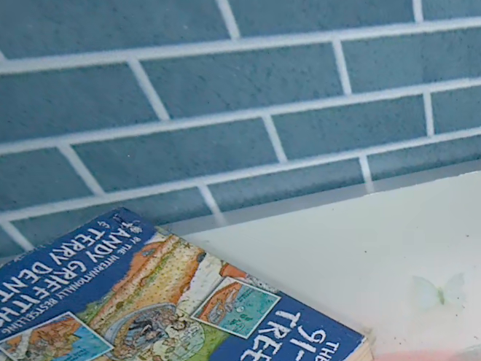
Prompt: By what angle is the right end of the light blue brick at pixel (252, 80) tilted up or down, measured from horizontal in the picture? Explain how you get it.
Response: Ends: right (339, 69); left (156, 92)
Result: 7° up

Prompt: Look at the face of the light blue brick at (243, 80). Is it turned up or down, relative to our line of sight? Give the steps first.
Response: Normal (right, down, forward): x=0.14, y=0.58, z=-0.80
Result: down

